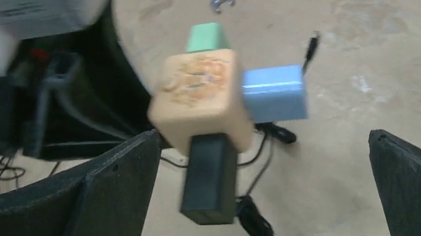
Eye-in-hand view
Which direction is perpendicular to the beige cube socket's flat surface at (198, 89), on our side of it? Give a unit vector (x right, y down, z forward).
[-0.33, -0.50, -0.80]
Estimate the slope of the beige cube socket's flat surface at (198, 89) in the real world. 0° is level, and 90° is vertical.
9°
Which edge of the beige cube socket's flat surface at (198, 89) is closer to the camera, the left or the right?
Right
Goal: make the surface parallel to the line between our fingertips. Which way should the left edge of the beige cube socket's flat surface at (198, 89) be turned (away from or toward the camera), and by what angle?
Turn it toward the camera by 12°
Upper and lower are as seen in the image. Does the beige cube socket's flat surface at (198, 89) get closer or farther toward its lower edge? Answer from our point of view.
Closer
